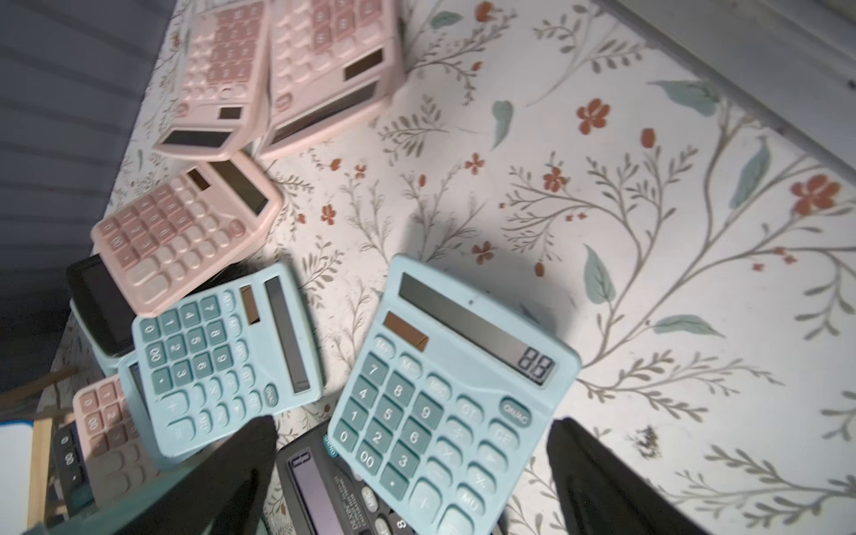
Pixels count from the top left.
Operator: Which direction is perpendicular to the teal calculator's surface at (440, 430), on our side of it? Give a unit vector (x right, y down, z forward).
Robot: [-0.39, -0.04, -0.92]
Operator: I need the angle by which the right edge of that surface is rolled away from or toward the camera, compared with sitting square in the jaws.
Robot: toward by 25 degrees
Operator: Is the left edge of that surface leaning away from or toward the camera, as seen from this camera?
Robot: away
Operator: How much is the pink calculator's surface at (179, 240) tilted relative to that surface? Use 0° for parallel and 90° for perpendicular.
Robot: 34 degrees
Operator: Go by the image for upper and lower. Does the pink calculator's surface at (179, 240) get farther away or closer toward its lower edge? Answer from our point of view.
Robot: closer
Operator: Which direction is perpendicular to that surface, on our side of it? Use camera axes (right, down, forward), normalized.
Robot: [0.04, -0.45, -0.89]
